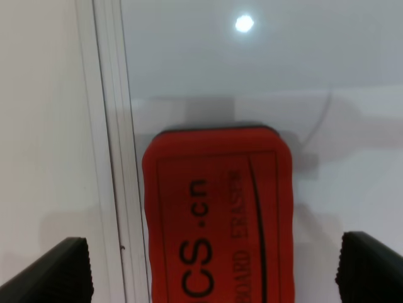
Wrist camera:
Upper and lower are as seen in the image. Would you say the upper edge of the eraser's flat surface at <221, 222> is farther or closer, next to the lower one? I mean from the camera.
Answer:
closer
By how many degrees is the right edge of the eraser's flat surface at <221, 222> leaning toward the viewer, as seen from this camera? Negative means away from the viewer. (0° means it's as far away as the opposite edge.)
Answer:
-4
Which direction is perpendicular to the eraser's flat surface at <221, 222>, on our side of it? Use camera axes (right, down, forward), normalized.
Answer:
[0.02, 0.17, -0.98]
